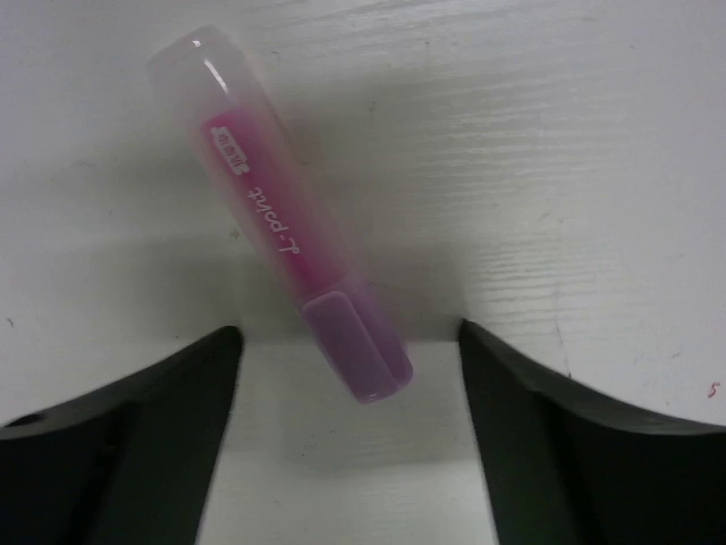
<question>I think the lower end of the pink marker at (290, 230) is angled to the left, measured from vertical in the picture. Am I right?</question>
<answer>nope</answer>
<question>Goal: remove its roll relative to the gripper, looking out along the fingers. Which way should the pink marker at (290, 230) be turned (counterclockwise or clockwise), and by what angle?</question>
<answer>turn it 32 degrees CW</answer>
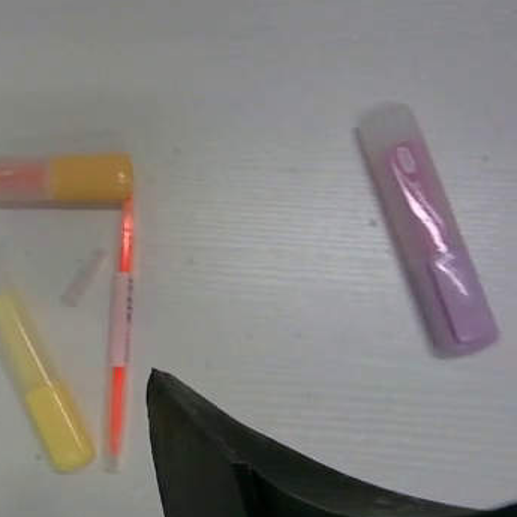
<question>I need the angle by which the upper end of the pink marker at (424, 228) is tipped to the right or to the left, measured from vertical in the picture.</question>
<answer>21 degrees left</answer>
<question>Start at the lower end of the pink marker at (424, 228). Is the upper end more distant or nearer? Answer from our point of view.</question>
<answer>more distant</answer>
